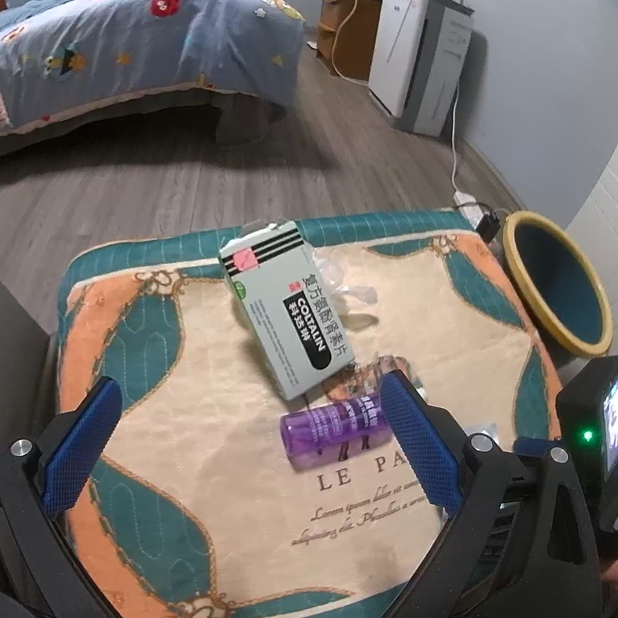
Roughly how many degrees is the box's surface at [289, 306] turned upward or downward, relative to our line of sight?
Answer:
Upward by 4°
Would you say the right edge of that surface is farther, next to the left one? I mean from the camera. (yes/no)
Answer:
Yes
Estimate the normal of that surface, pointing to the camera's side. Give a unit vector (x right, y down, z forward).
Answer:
[0.49, -0.06, -0.87]
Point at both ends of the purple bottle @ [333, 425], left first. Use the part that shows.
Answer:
[282, 439] and [382, 409]
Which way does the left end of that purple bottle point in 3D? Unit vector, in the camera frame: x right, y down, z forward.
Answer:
[-0.94, 0.19, -0.30]
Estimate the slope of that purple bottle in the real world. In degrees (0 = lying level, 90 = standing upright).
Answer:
0°
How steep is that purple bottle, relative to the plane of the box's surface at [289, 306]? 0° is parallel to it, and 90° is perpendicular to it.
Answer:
12°
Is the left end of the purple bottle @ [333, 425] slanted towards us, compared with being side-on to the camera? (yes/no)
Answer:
Yes
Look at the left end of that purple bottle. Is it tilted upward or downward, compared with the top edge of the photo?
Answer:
Downward
